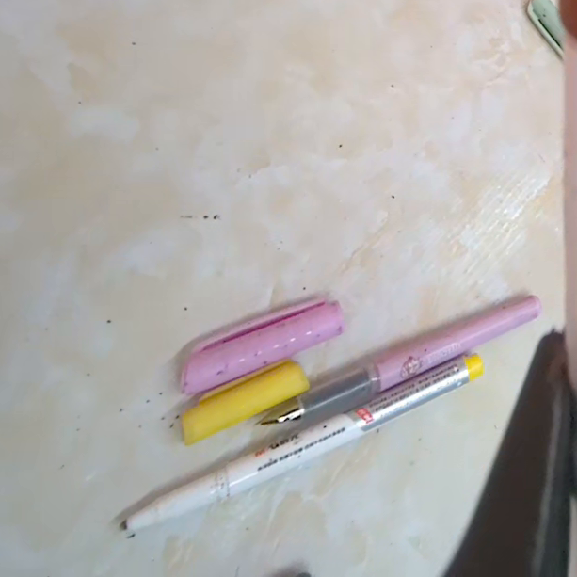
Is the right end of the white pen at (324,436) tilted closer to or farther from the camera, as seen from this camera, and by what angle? Farther by 7°.
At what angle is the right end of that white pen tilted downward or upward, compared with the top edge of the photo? Up by 25°.
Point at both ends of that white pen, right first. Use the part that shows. (481,362) and (122,530)
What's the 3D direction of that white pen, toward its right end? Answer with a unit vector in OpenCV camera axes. [0.97, -0.23, 0.11]
